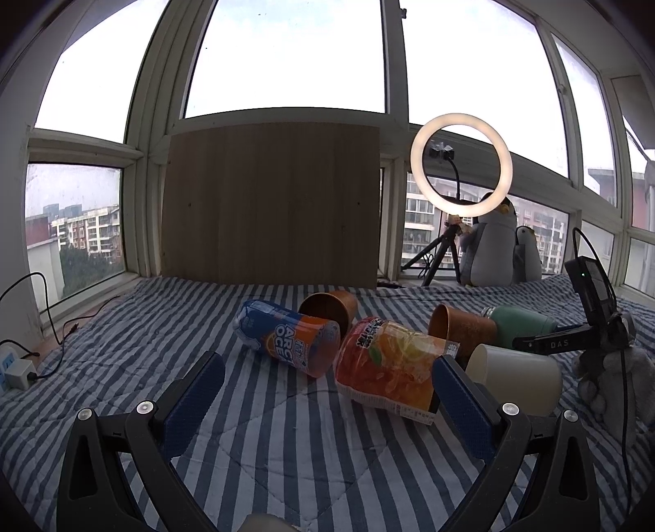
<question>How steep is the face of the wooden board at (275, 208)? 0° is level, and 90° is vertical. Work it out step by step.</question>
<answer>Normal (right, down, forward): (0.05, 0.10, -0.99)
Up: (0.04, -0.97, -0.25)
Result: 82°</answer>
